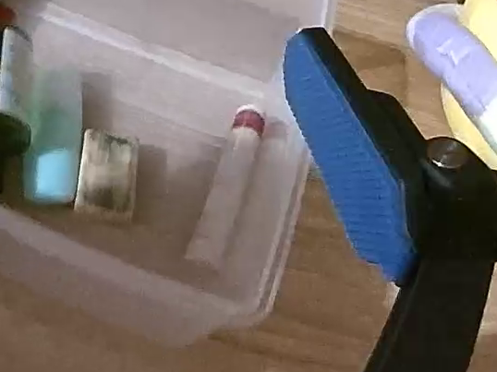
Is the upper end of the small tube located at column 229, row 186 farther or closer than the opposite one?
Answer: farther
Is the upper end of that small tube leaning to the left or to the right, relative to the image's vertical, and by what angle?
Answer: to the right by 18°
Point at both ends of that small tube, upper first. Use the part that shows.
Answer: column 252, row 106 and column 202, row 264
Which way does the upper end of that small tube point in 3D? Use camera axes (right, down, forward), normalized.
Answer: (0.21, -0.84, 0.50)
